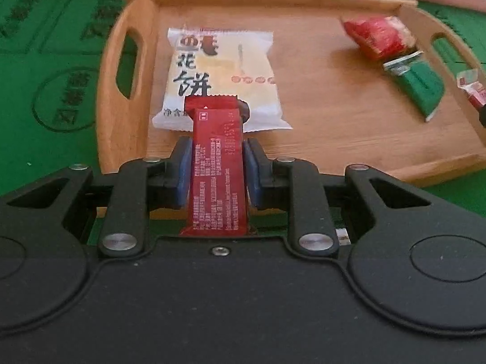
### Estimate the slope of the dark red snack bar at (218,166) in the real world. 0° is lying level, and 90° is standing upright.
4 deg

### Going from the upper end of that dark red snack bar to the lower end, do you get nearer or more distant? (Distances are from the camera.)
nearer

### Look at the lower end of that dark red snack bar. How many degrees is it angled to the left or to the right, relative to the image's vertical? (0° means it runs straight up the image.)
1 deg to the right

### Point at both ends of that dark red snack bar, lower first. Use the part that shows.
(218,237) and (217,95)

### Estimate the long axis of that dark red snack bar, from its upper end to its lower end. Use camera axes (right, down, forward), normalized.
x=0.06, y=0.83, z=-0.55

